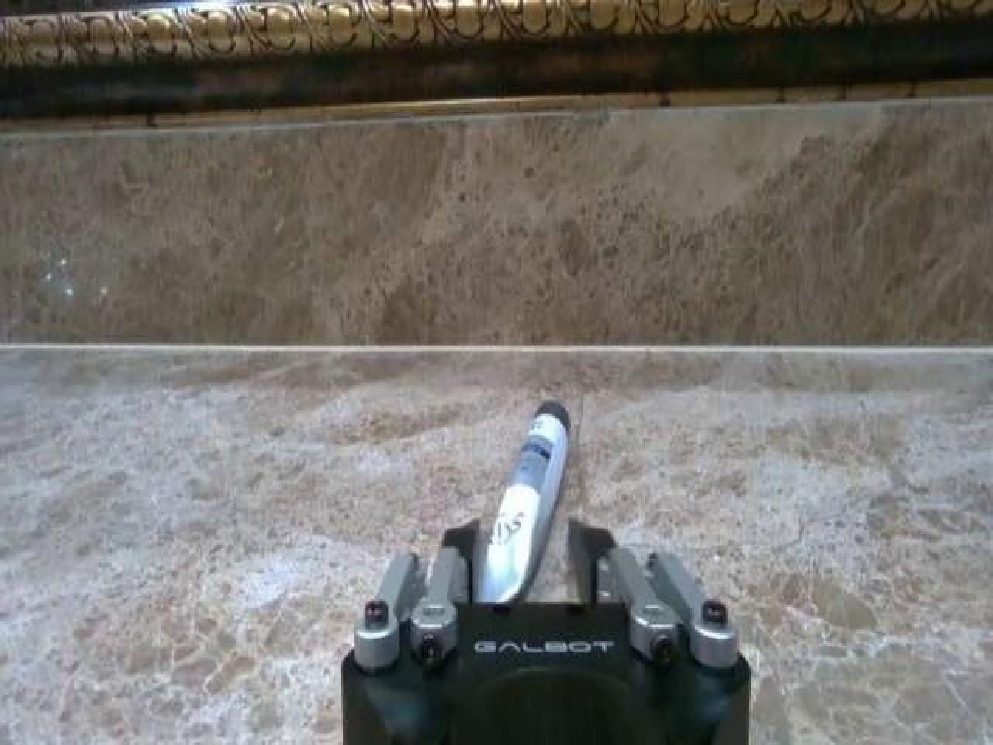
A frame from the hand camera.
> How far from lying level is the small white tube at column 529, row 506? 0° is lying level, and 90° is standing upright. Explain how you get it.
Ends: lower column 498, row 613; upper column 559, row 404
Axis, upper to lower (right, down, forward): [-0.30, 0.46, -0.84]
Up: [-0.08, 0.38, -0.92]
Result: 76 degrees
